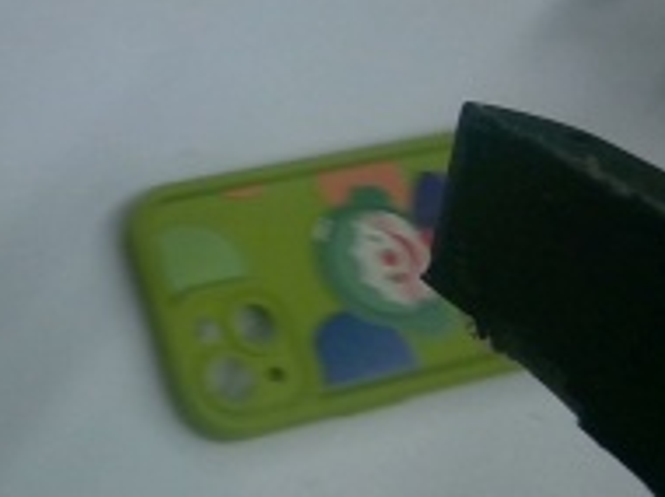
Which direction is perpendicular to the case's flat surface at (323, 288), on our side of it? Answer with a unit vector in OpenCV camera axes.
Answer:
x=0.41, y=-0.36, z=-0.84
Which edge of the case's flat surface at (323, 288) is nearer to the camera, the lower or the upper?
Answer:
lower
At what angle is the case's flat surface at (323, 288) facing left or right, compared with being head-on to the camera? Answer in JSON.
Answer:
{"direction": "right", "degrees": 25}
